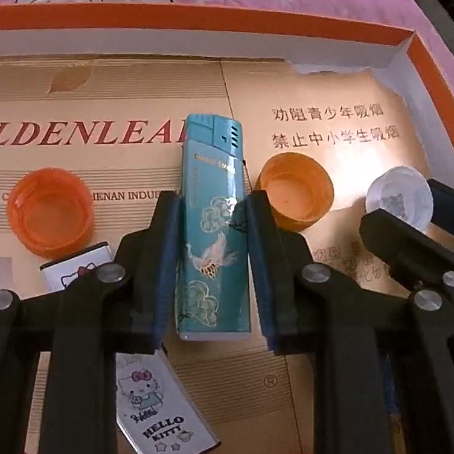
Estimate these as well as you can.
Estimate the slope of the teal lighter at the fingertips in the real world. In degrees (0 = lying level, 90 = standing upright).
2 deg
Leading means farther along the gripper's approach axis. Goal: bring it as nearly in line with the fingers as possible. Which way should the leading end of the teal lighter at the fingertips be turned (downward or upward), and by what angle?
Turn it 40 deg down
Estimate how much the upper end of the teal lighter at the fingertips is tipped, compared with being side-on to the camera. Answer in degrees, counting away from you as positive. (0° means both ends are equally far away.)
18
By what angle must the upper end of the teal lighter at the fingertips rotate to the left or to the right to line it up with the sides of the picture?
0 deg
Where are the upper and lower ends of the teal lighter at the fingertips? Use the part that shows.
214,114 and 215,341
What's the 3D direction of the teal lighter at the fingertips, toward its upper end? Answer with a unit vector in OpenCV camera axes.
x=-0.02, y=-0.96, z=0.28
